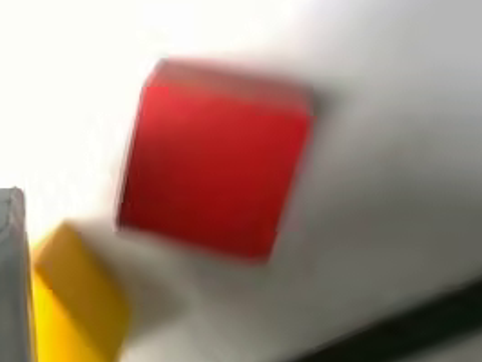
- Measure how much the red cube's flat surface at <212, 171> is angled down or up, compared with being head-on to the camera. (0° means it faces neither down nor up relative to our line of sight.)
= 17° down
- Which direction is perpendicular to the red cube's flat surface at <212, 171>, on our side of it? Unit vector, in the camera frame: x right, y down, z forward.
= x=-0.03, y=0.31, z=-0.95
